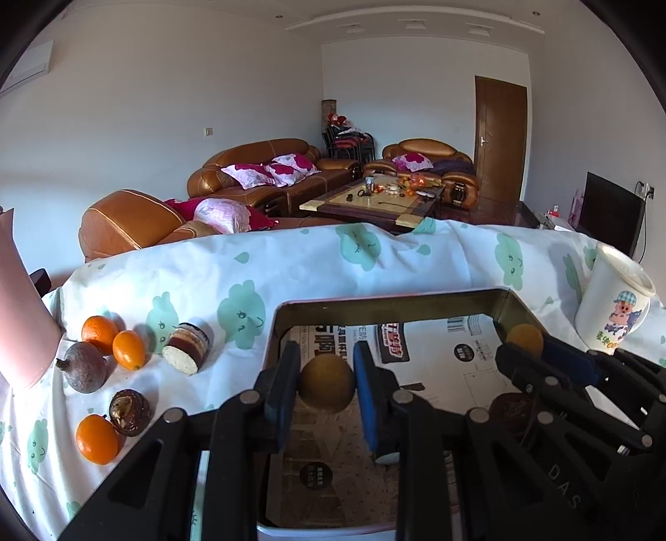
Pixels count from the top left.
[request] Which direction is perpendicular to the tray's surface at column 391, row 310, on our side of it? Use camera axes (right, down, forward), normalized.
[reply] [0.07, 0.61, -0.79]
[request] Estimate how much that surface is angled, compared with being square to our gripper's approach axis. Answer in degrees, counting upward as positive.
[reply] -25
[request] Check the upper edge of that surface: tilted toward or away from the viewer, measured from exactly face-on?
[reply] Toward.
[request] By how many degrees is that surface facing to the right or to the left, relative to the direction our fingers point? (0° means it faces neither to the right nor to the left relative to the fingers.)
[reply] Right by 2 degrees.
